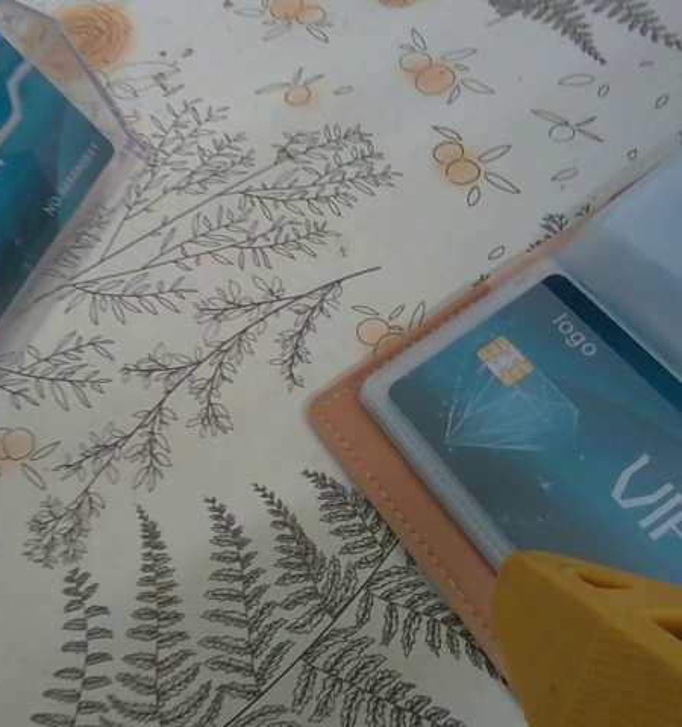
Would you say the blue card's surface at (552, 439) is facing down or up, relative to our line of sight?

Up

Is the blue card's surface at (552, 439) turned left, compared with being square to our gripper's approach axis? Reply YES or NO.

YES

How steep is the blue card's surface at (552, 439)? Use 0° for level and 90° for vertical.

2 deg

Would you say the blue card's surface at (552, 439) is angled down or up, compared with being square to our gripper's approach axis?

Up

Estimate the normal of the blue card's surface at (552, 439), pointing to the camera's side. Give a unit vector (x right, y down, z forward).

x=0.06, y=-0.33, z=-0.94

